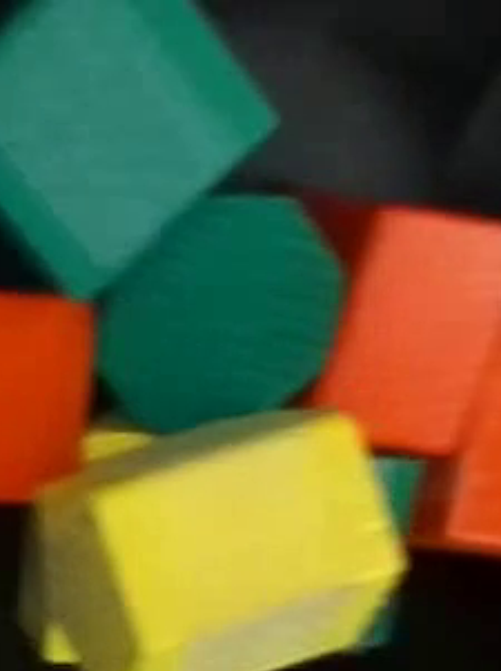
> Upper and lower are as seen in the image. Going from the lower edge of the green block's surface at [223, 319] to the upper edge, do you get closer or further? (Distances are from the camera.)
closer
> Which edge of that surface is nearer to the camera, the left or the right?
left
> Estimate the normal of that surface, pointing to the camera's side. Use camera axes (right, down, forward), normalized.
x=0.34, y=0.18, z=-0.92
